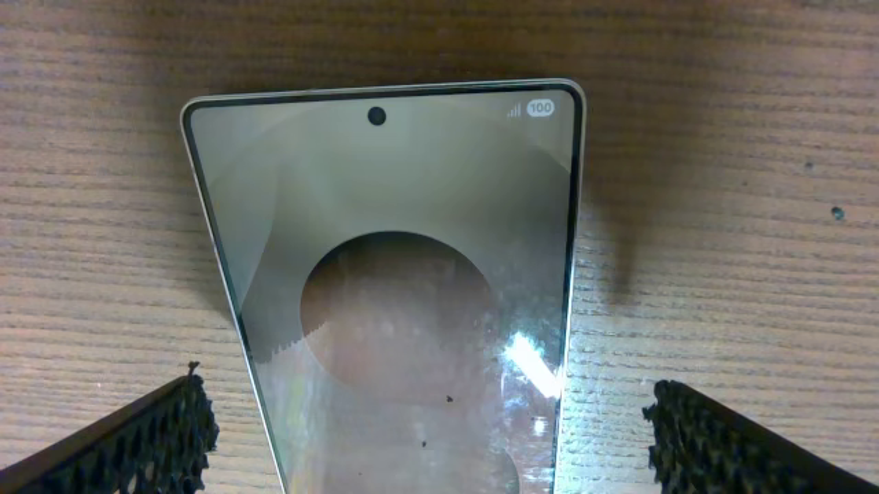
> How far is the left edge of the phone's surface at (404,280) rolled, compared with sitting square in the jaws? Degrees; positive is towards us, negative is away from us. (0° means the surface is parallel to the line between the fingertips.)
-1
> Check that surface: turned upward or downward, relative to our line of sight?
Down.
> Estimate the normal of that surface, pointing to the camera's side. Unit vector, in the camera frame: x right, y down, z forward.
x=-0.03, y=0.43, z=-0.90
